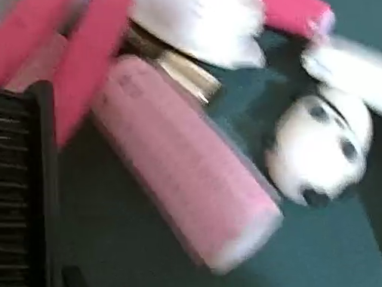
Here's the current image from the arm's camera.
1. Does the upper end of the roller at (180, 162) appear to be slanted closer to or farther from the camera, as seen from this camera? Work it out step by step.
Ends: upper (105, 70); lower (249, 257)
Axis, lower to upper (right, down, forward): [-0.60, -0.71, 0.38]
Result: Farther from the camera.
